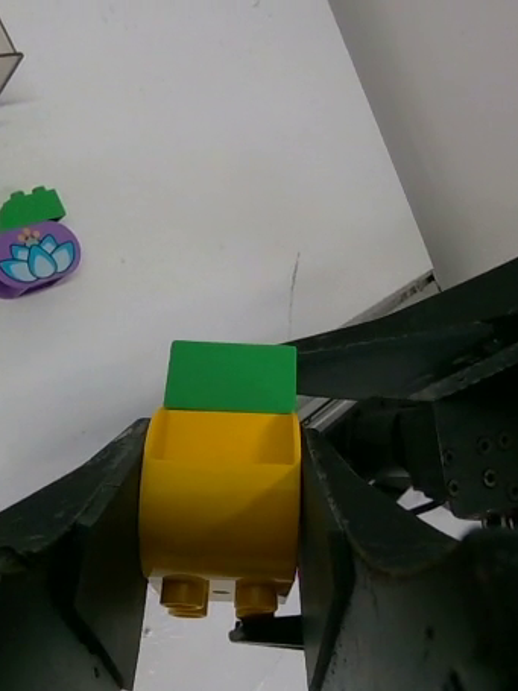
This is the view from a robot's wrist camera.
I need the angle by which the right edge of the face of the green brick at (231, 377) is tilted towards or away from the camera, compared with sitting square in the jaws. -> away by 2°
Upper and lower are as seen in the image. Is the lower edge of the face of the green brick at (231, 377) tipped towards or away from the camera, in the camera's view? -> towards
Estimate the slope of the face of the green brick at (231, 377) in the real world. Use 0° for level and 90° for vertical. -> 40°
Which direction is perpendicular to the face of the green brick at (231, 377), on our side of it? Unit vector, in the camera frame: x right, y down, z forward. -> [0.04, -0.52, -0.85]
